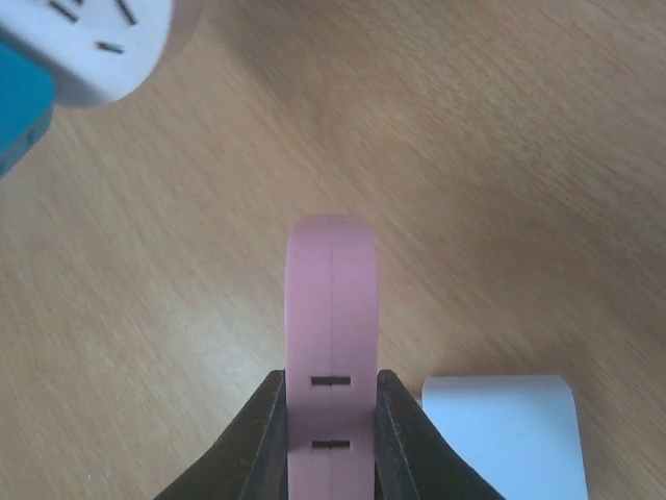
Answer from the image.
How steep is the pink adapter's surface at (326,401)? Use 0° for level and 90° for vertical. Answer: 23 degrees
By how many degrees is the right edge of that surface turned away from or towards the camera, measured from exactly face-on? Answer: 0 degrees
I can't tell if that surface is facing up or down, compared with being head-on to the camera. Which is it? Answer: Down
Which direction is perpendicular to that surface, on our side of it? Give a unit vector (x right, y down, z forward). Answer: [0.01, 0.17, -0.99]
